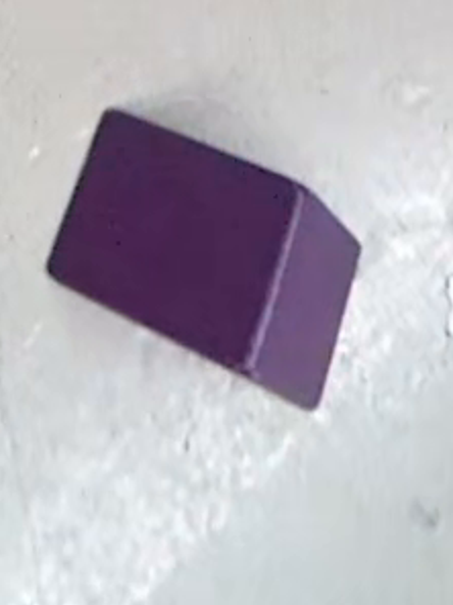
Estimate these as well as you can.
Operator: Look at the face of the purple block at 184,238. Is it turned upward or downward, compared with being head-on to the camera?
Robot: up
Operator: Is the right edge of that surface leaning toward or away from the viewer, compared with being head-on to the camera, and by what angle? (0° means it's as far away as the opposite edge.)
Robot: 24 degrees toward
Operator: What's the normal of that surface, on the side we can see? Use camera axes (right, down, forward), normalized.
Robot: [-0.37, -0.14, -0.92]
